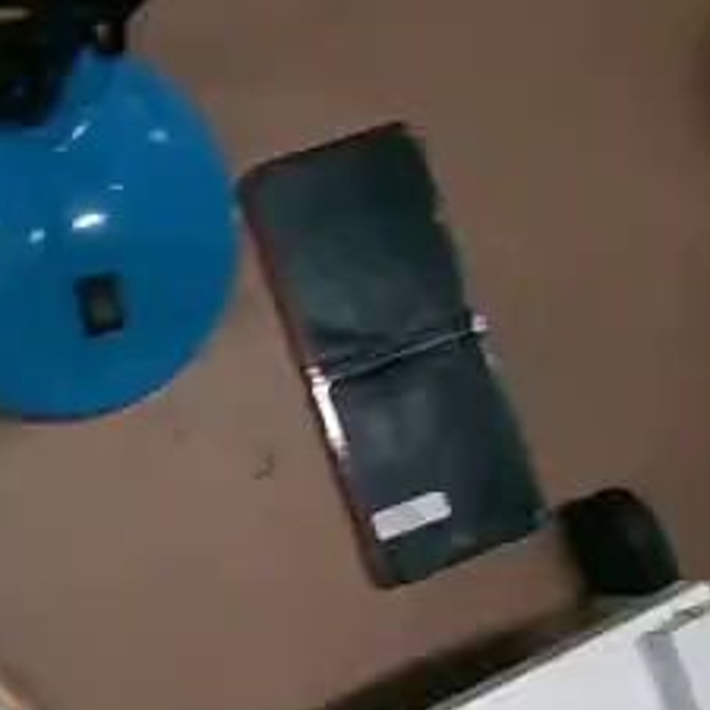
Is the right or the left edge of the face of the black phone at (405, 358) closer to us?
The left edge
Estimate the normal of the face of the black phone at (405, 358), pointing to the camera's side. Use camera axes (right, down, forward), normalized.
[0.39, -0.19, -0.90]
